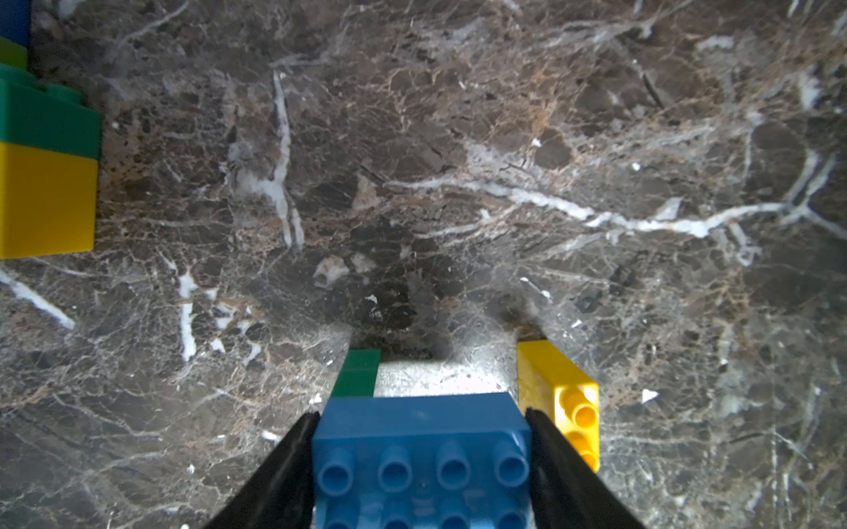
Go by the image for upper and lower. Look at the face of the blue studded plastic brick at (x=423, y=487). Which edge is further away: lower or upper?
lower
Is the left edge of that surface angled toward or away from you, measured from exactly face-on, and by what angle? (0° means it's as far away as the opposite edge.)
toward by 4°
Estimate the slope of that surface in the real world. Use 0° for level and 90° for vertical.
4°
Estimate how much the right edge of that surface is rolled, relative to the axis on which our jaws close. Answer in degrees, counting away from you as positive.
2
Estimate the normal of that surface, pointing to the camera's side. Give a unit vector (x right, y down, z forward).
x=0.05, y=0.07, z=-1.00
